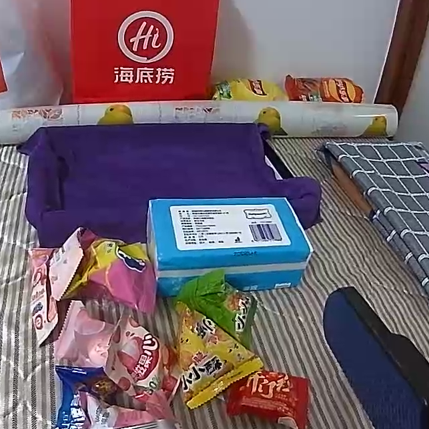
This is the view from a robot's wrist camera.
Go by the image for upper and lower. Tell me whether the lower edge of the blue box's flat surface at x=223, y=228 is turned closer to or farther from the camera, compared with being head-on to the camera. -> closer
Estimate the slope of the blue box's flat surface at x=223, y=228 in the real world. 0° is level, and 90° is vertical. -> 2°
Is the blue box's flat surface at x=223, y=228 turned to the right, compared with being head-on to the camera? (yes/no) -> yes
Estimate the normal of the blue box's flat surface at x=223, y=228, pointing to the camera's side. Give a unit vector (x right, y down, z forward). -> (0.15, -0.75, -0.65)
